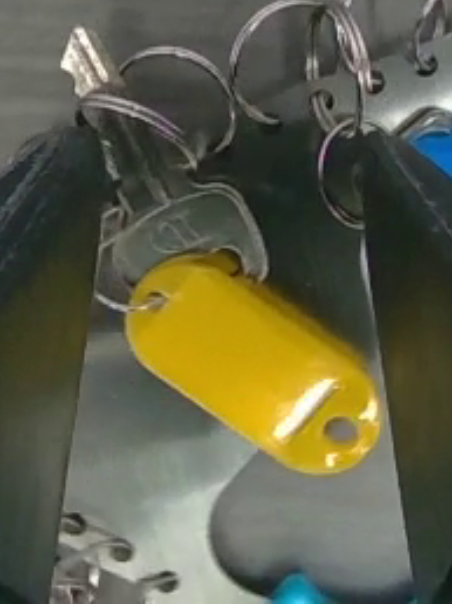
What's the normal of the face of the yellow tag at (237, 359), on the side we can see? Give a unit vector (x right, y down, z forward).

[-0.05, 0.17, -0.98]

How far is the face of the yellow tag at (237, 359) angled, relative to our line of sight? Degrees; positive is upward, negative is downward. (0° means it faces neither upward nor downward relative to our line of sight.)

-13

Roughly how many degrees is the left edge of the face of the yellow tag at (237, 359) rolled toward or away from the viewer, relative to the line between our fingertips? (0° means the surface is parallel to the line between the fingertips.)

Away by 2°

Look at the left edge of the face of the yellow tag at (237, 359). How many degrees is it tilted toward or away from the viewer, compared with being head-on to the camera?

Away by 2°

